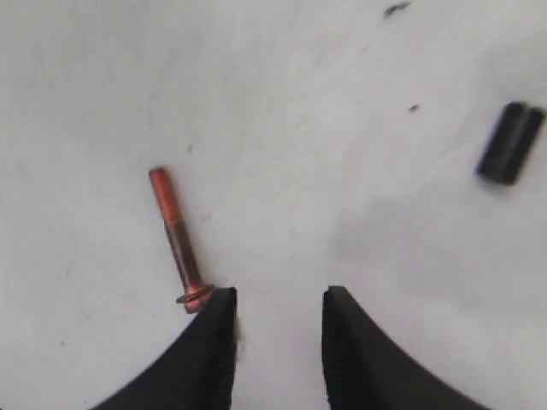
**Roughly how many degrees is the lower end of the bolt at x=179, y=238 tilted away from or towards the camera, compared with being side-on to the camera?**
Away by 7 deg.

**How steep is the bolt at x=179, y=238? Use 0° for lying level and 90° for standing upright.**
5 deg.

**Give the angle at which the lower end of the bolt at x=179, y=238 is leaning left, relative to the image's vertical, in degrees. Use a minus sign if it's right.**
-17

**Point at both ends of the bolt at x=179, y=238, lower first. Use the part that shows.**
x=201, y=310 and x=157, y=167

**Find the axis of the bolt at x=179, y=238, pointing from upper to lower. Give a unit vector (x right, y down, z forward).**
x=0.28, y=0.95, z=0.11

